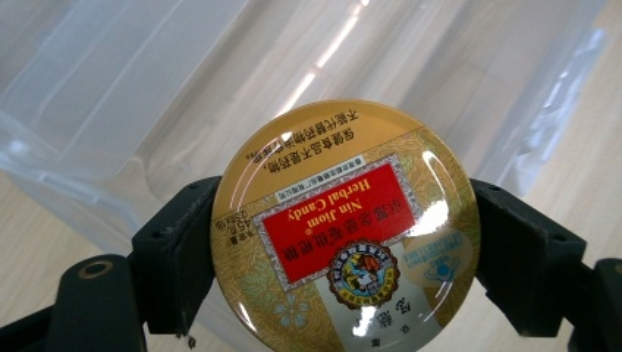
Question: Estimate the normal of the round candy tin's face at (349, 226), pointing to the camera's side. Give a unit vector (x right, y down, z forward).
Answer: [0.03, -0.05, -1.00]

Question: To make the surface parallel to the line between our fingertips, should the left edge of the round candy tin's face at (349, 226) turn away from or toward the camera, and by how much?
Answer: Turn it 2° away from the camera.

